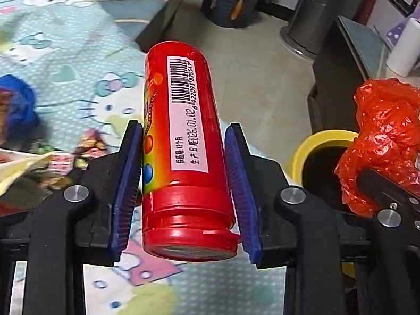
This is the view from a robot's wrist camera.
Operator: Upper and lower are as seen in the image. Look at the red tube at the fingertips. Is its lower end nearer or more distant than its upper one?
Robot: nearer
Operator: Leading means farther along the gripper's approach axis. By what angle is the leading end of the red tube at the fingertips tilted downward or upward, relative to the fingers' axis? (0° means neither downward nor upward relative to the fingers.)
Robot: upward by 23°
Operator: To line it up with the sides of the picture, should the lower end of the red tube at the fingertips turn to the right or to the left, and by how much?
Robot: turn it to the left by 3°
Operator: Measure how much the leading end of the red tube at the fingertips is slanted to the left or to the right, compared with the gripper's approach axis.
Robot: to the left by 3°
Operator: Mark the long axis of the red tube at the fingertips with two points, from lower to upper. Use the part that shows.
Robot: column 189, row 262 and column 177, row 40
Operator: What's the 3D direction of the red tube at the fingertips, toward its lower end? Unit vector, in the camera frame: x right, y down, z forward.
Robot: [0.10, 0.84, -0.54]
